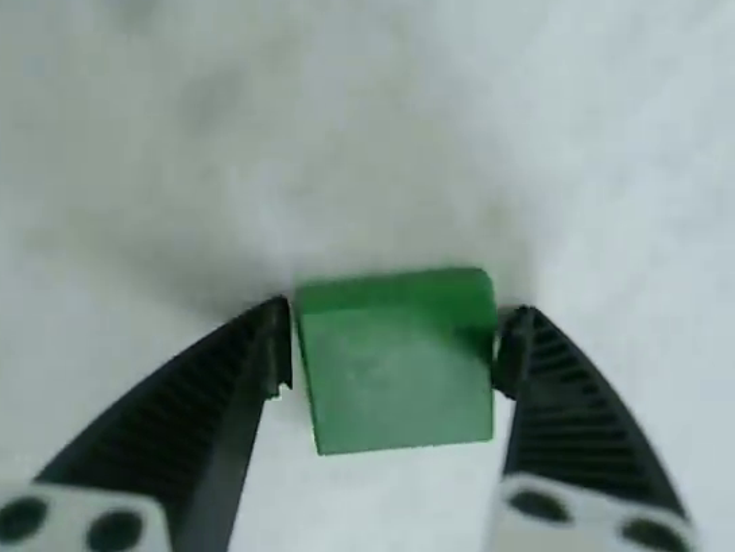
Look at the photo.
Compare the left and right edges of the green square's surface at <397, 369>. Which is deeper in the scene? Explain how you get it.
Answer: Normal (right, down, forward): (0.08, 0.40, -0.91)
Result: Right
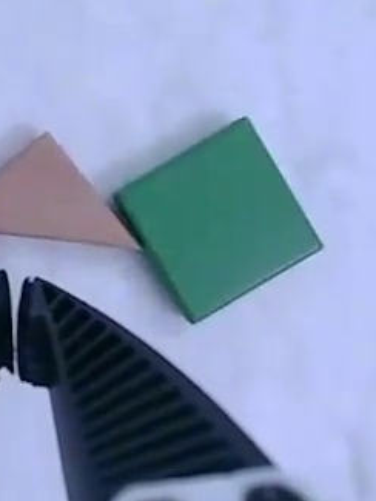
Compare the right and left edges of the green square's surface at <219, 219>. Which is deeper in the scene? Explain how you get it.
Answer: Normal (right, down, forward): (0.21, 0.07, -0.97)
Result: Right
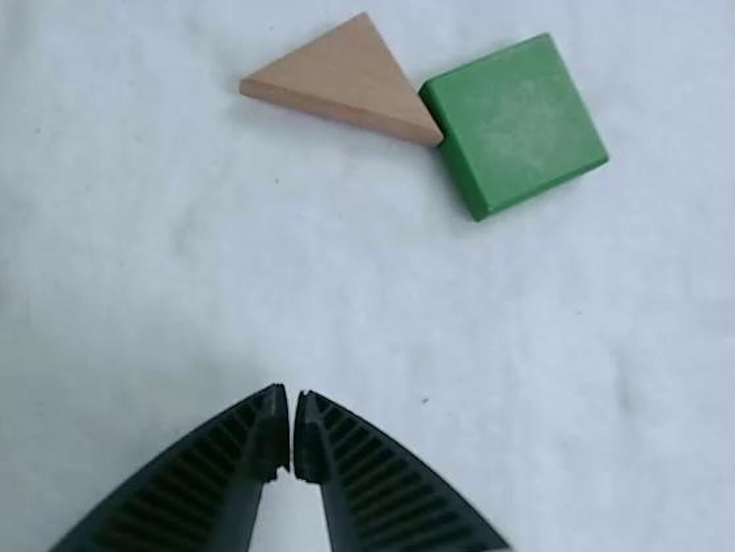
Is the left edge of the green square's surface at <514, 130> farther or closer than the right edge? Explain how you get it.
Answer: Normal (right, down, forward): (0.18, -0.16, -0.97)
Result: Closer
